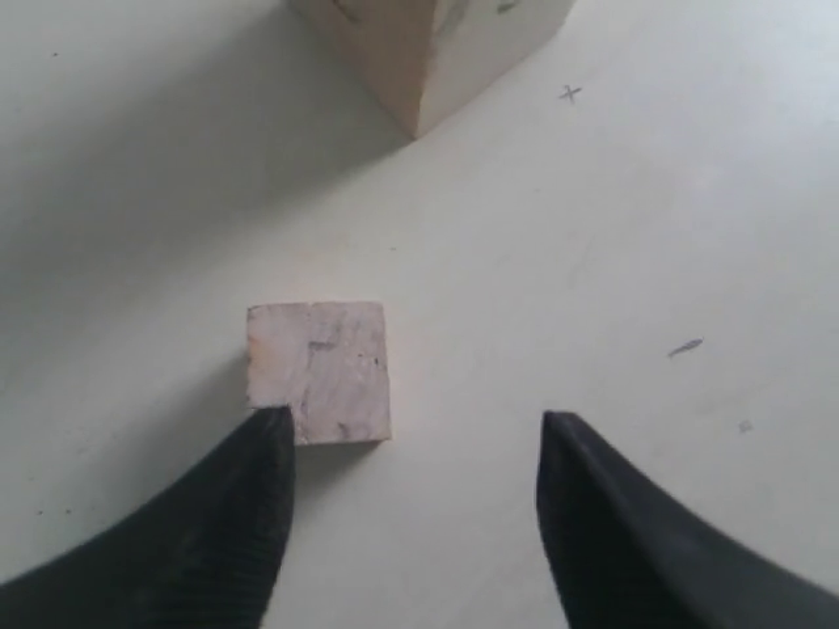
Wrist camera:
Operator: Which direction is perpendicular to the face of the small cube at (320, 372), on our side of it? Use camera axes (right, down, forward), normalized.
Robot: [0.09, -0.22, -0.97]
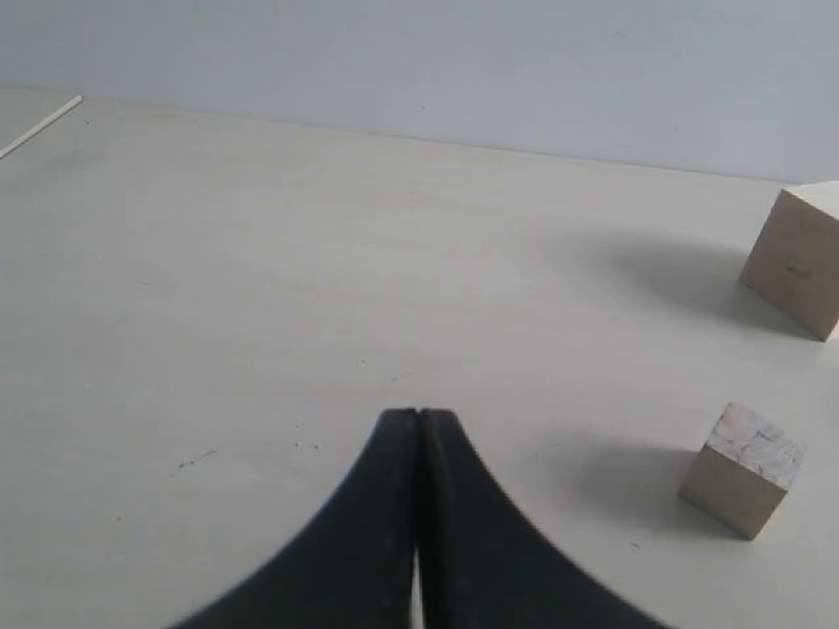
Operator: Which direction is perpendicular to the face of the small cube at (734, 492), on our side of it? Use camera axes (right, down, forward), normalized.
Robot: [-0.63, 0.43, -0.64]
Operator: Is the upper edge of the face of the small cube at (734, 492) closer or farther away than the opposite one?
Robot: Closer.
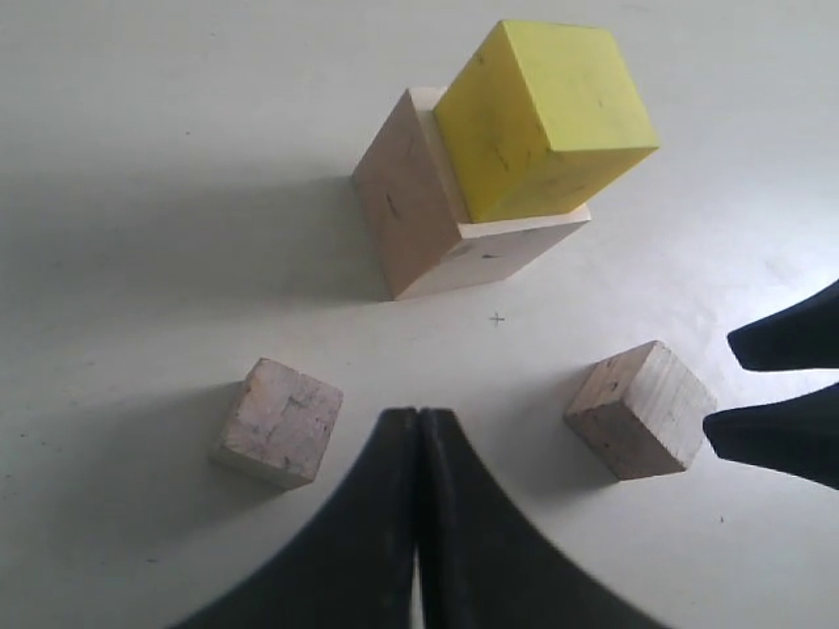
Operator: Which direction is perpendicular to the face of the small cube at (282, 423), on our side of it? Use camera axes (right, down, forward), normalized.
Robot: [0.41, -0.33, -0.85]
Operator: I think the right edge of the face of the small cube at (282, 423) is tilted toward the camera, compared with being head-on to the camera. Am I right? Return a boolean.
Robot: False
